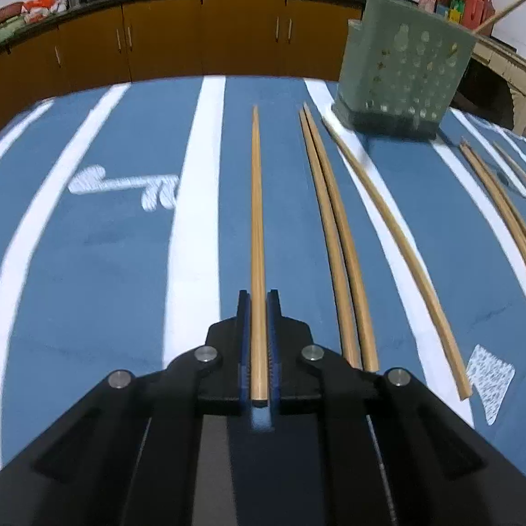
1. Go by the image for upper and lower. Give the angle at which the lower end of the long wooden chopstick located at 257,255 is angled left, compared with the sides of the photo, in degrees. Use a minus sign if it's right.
-1
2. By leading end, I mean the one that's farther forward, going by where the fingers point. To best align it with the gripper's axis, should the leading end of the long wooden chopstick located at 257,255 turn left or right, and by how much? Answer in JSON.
{"turn": "right", "degrees": 1}
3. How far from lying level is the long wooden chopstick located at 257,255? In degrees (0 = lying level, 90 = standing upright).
6 deg
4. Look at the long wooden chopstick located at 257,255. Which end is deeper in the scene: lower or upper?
Upper
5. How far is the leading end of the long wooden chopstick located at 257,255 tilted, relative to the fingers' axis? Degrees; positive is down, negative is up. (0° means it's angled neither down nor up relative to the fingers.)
-30
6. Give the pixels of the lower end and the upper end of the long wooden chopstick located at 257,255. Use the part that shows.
261,405 and 254,105
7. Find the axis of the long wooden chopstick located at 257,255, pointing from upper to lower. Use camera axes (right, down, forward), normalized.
[0.03, 0.78, -0.62]
